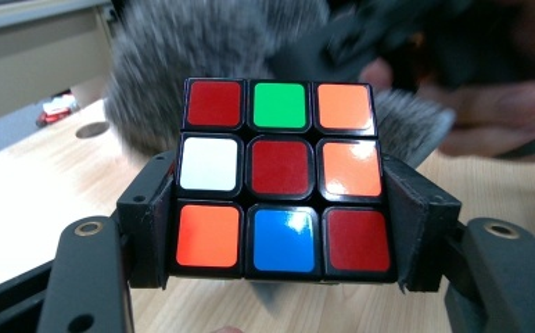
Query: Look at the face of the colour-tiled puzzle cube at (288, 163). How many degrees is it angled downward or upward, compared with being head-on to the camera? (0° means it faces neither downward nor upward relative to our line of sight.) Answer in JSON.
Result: {"direction": "up", "degrees": 17}
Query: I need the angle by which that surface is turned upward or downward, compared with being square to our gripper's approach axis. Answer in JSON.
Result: {"direction": "up", "degrees": 33}
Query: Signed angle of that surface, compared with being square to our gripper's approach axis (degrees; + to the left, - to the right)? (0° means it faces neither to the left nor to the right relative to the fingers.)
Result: 4
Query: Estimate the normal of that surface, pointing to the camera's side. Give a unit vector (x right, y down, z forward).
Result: [0.03, -0.27, -0.96]
